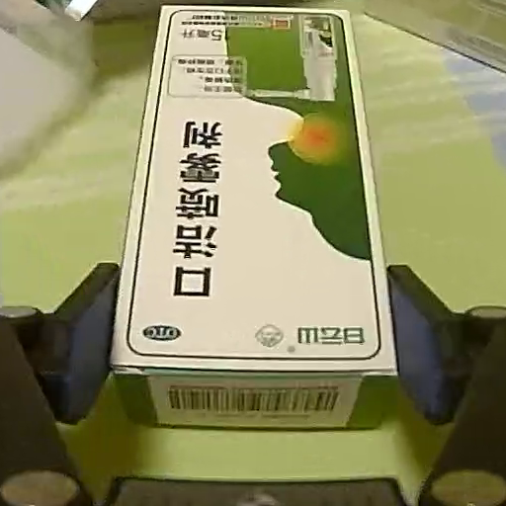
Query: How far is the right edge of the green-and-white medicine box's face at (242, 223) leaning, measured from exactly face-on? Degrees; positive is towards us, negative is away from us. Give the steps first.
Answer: Normal (right, down, forward): [0.02, -0.55, -0.84]
Result: -1
